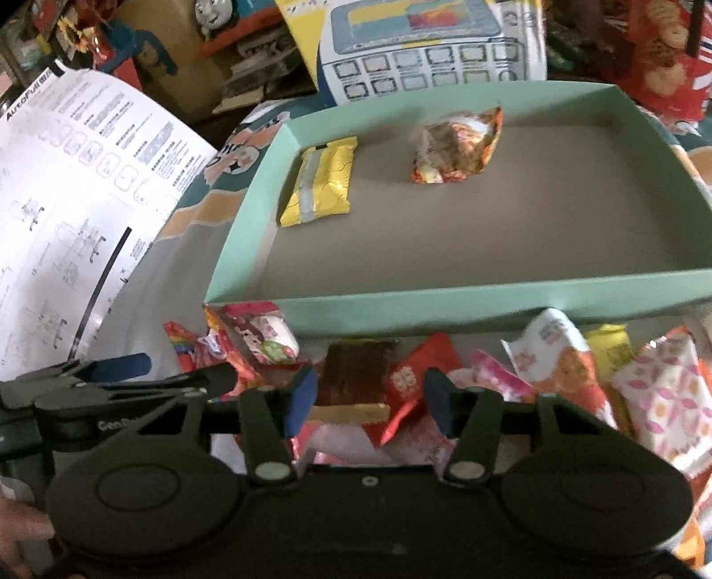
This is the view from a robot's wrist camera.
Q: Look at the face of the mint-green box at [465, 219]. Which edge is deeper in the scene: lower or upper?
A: Upper.
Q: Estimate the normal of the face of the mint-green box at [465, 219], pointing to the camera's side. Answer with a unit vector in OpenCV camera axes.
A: (-0.32, -0.50, -0.80)
